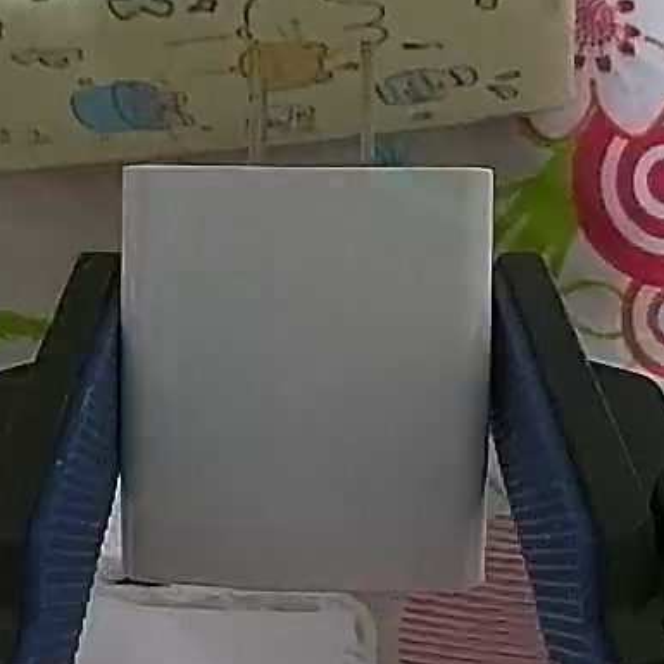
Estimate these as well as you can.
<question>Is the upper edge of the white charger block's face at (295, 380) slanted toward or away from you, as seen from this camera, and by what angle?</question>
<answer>toward by 5 deg</answer>
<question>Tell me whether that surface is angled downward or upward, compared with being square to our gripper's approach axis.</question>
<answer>up</answer>
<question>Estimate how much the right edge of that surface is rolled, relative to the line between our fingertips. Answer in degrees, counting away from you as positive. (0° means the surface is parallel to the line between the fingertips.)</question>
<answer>-5</answer>
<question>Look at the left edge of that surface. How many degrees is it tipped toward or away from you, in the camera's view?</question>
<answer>away by 5 deg</answer>
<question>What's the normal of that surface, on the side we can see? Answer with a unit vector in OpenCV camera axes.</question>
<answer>x=-0.06, y=0.04, z=-1.00</answer>
